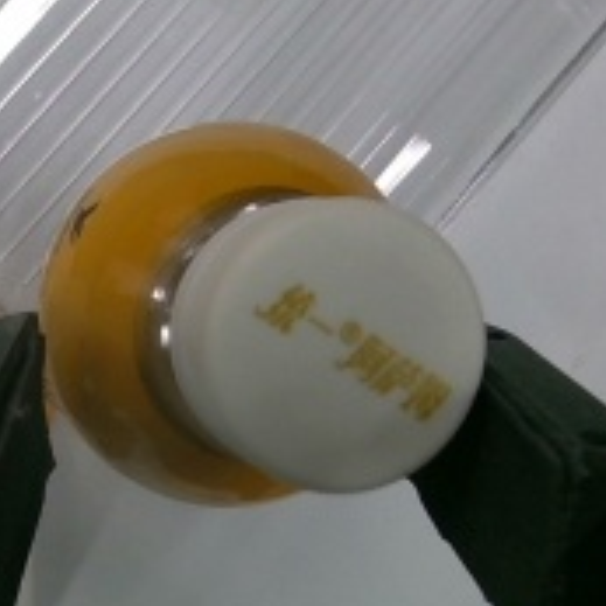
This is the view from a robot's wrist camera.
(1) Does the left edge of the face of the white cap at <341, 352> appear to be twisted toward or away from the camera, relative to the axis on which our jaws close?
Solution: Toward the camera
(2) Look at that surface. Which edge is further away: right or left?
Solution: The right edge
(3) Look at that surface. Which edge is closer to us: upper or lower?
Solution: The upper edge
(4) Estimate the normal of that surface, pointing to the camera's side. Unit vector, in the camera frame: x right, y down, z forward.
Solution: [0.33, 0.13, -0.94]
